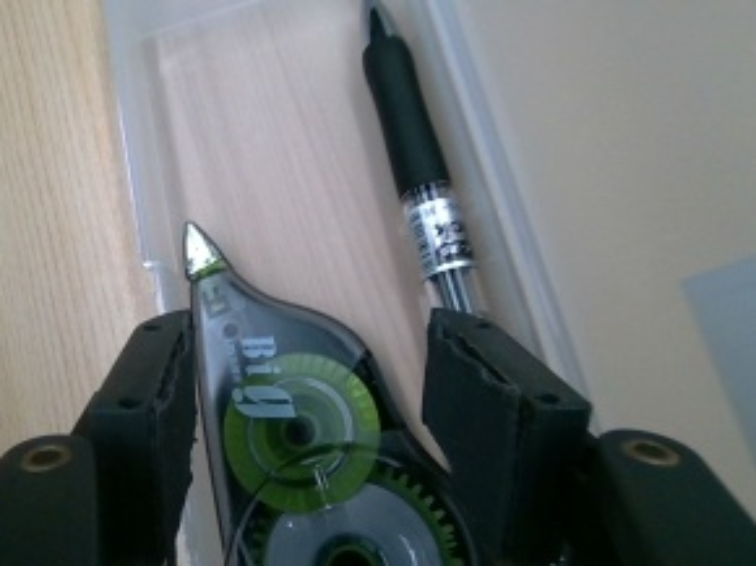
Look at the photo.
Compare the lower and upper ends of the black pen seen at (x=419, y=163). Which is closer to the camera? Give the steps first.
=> Ends: upper (x=369, y=1); lower (x=464, y=313)
Axis, lower to upper (right, down, forward): (-0.26, -0.95, 0.19)
Result: The lower end.
